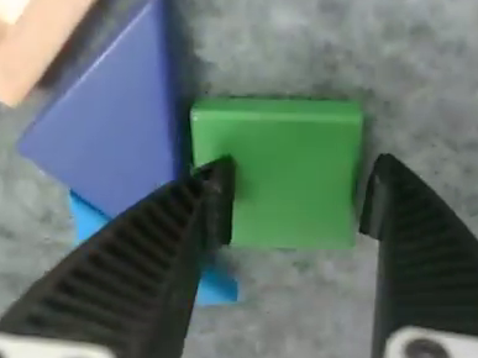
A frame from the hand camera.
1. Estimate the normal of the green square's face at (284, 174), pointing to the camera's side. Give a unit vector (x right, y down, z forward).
x=-0.07, y=0.60, z=-0.80
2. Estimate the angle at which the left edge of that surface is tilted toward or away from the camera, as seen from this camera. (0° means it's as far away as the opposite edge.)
0 degrees
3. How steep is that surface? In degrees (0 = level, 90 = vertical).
1 degree
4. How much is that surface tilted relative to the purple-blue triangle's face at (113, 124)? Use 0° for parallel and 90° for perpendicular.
1 degree
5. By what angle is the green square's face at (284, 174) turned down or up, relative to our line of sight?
37 degrees down
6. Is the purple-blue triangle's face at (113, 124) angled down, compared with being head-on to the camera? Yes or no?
yes
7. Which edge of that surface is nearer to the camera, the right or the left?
right
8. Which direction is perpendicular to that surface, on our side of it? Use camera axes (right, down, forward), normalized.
x=-0.07, y=0.59, z=-0.80
